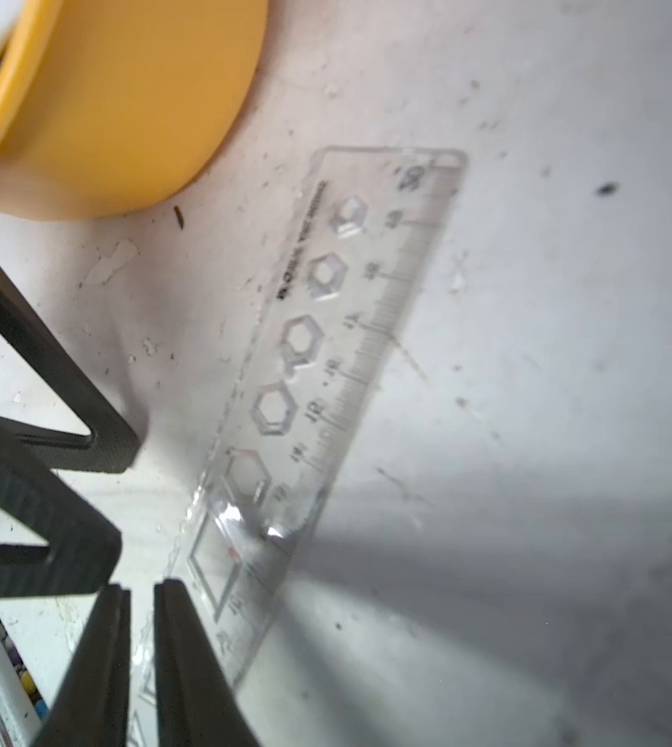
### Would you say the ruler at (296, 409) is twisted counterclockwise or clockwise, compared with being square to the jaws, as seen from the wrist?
Clockwise

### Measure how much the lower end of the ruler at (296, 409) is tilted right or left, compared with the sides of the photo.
Left by 23 degrees

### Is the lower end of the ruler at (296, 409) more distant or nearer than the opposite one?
More distant

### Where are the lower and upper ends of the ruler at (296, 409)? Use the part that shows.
(190, 655) and (410, 143)

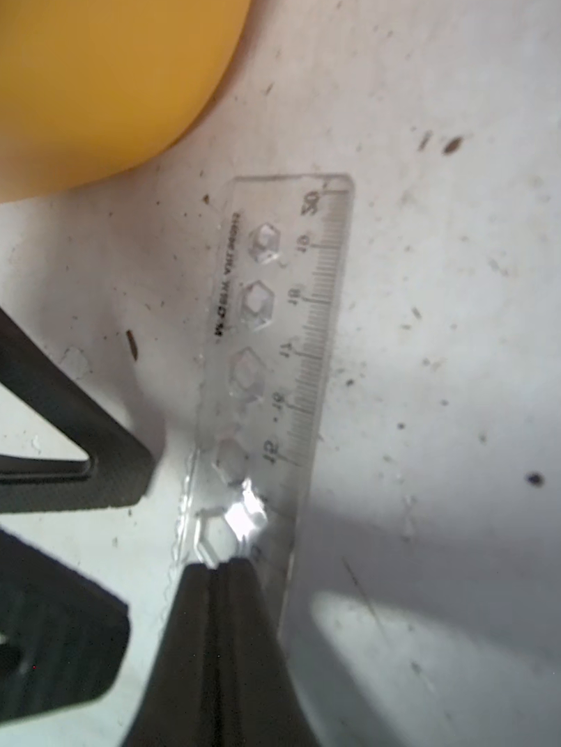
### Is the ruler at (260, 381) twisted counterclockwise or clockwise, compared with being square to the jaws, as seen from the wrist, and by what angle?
Clockwise by 9 degrees

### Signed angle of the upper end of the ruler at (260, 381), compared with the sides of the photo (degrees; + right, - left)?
9

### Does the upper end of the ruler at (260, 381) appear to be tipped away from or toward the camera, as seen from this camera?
Toward

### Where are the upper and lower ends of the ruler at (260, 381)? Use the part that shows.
(293, 168) and (224, 611)

